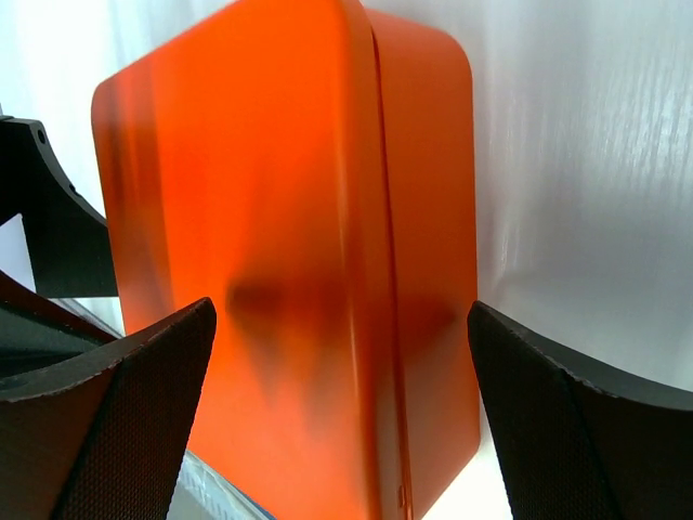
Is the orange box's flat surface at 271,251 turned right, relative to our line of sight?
no
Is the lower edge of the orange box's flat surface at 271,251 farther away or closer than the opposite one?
farther away
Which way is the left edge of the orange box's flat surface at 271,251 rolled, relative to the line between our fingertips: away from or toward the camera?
away
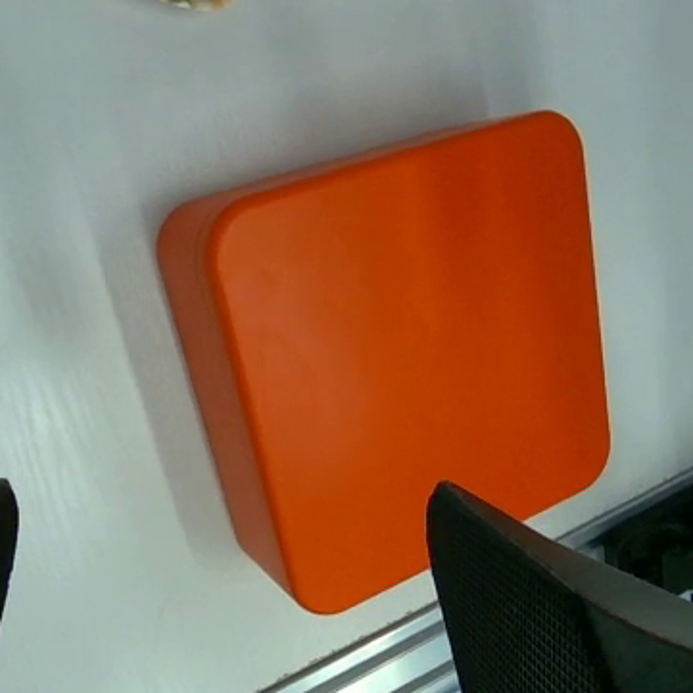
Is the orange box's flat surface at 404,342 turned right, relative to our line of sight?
yes
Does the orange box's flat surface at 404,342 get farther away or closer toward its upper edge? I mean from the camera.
closer
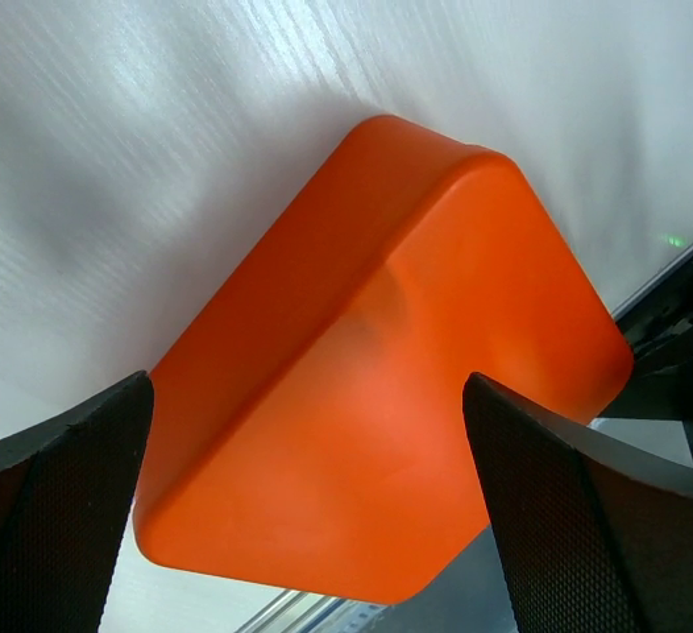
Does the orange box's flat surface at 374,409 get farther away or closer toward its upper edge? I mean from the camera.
closer
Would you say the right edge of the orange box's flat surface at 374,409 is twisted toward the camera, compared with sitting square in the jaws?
no
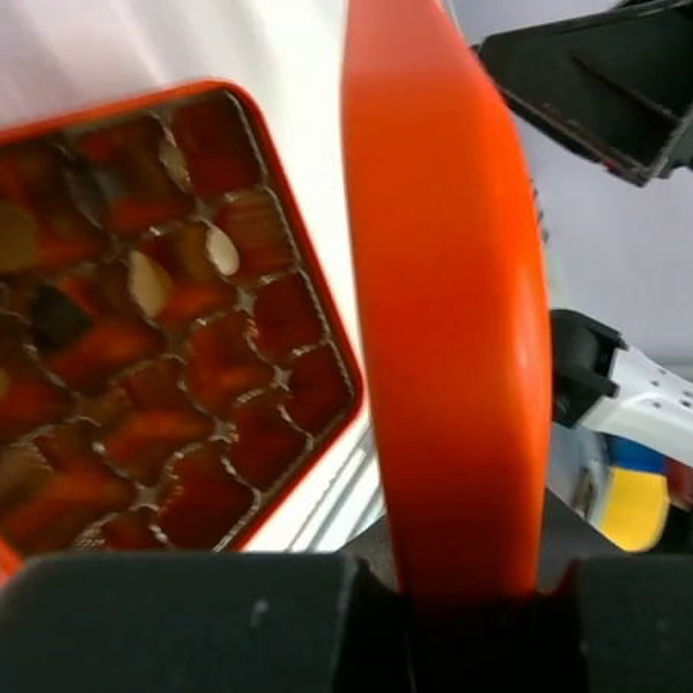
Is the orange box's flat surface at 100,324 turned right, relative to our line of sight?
yes
